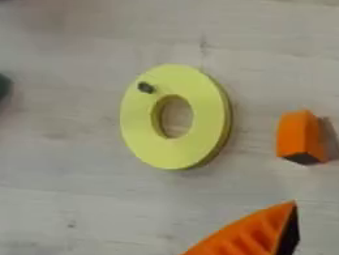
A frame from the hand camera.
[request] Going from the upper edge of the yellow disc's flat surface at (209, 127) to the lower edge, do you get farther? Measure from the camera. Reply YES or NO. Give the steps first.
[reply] Normal (right, down, forward): (-0.45, -0.14, -0.88)
Result: NO
